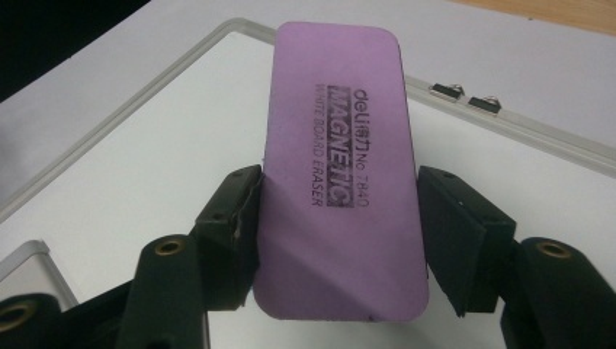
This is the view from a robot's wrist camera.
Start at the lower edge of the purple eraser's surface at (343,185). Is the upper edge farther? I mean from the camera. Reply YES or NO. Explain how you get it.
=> Normal (right, down, forward): [0.01, -0.33, -0.94]
Result: YES
